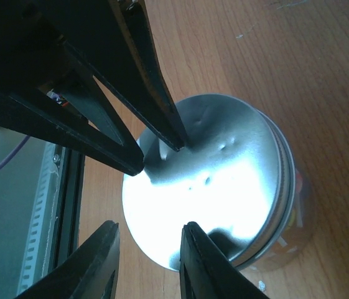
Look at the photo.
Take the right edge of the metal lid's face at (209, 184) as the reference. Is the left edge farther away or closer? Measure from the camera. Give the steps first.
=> Normal (right, down, forward): x=-0.58, y=-0.31, z=-0.75
Result: farther away
